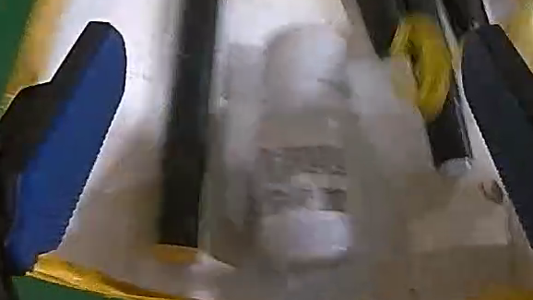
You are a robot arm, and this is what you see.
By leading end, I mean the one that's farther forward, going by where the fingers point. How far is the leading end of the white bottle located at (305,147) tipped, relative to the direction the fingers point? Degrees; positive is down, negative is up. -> -19
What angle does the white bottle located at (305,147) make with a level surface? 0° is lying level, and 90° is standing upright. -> 10 degrees
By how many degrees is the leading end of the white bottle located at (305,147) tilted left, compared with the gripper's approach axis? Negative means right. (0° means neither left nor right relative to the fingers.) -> -2
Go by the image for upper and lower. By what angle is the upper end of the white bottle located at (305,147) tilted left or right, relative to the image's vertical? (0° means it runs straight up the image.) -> Right by 1 degree
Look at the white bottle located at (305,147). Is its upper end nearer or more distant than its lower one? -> More distant
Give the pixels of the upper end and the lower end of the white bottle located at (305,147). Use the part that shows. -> (307,25) and (302,267)
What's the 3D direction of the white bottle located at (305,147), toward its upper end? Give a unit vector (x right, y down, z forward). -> [0.06, -0.88, 0.47]
